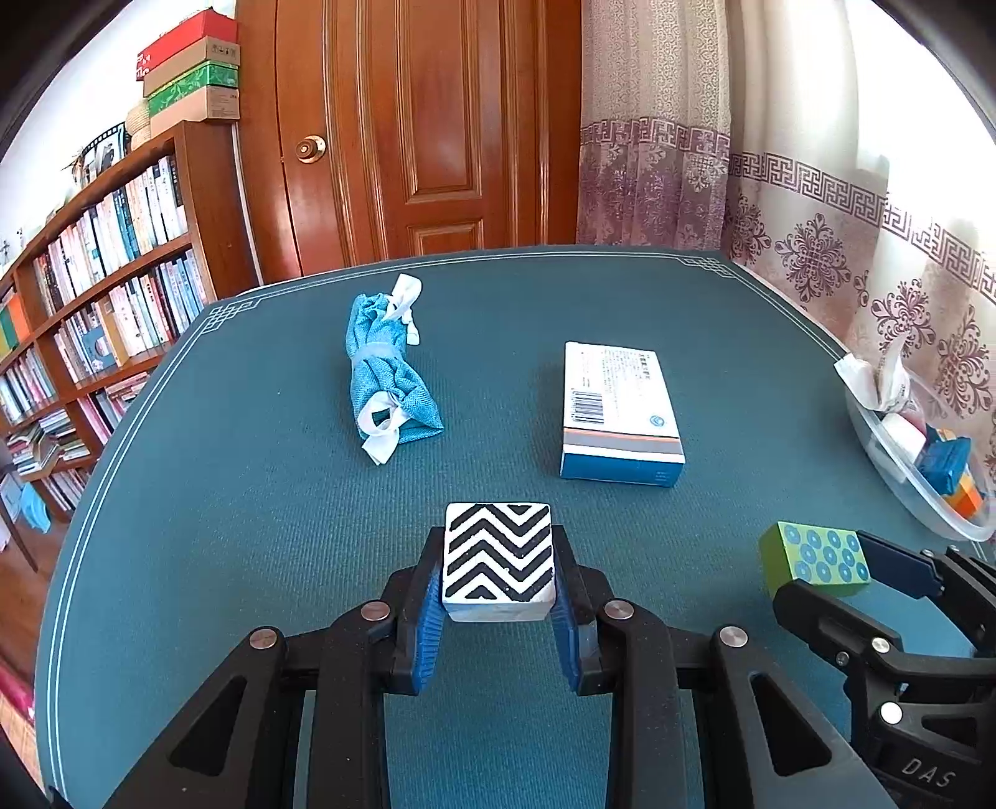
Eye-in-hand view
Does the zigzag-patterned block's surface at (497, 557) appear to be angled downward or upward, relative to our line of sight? Up.
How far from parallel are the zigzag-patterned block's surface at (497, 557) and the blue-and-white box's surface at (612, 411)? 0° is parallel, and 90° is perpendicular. 5°.
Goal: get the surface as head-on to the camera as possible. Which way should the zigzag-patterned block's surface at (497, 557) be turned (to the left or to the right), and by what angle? Turn it left by 1°.
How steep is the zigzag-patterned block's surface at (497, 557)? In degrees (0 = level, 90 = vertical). 6°.
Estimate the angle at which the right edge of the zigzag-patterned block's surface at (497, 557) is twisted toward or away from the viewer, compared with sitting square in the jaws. Away by 1°.
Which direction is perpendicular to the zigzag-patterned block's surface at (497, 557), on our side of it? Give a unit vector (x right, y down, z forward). (0.03, -0.70, -0.72)
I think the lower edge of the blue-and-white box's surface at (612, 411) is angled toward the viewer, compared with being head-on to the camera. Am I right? Yes.
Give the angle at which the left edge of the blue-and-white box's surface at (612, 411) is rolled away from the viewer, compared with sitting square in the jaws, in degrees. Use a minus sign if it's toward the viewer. 2
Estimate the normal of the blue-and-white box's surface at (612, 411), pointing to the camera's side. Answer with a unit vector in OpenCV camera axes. (-0.02, -0.75, -0.66)
